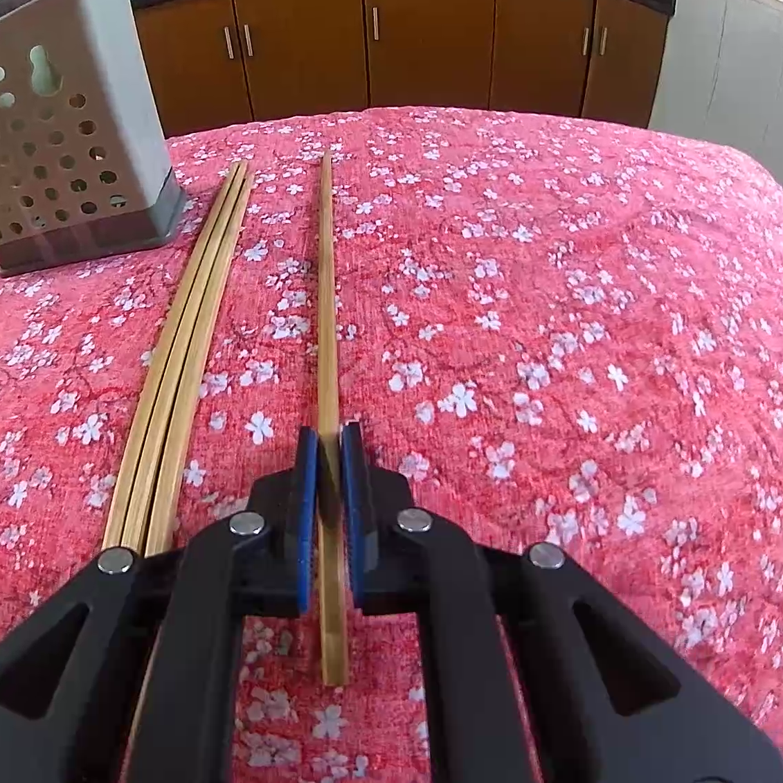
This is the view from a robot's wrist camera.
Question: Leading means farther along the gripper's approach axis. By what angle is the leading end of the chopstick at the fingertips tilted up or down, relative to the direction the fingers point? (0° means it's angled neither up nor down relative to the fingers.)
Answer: 35 degrees up.

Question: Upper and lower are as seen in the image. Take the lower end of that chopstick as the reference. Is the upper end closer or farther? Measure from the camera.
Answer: Farther.

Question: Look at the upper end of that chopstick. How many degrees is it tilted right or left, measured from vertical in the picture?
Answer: 1 degree left.

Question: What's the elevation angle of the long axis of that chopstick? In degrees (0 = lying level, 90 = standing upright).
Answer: 0 degrees.

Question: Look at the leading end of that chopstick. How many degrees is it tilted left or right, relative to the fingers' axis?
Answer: 1 degree left.

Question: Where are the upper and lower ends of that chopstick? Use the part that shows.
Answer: <325, 150> and <332, 686>

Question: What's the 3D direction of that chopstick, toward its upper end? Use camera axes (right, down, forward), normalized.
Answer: x=-0.10, y=-0.84, z=0.53

